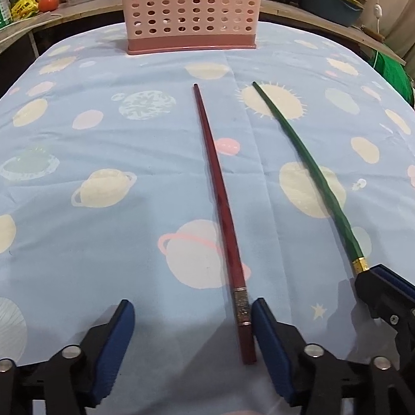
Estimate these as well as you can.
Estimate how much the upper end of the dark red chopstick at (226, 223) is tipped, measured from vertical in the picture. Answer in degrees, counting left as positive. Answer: 11
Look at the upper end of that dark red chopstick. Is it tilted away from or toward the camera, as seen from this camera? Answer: Away.
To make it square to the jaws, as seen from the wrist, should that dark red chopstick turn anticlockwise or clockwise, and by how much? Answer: Turn it 8° clockwise.
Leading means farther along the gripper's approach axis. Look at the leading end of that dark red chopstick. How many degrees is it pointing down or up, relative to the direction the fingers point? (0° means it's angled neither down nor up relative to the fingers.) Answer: 49° up.
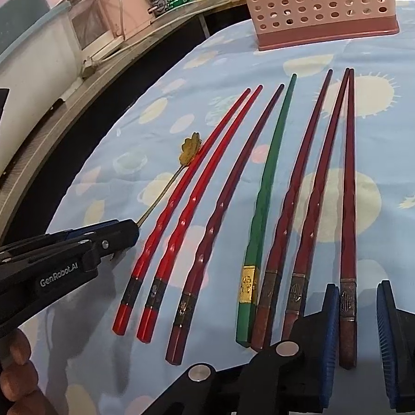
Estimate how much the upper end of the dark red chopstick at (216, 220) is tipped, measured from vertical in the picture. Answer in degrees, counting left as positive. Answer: -22
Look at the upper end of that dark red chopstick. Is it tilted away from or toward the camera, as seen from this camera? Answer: Away.
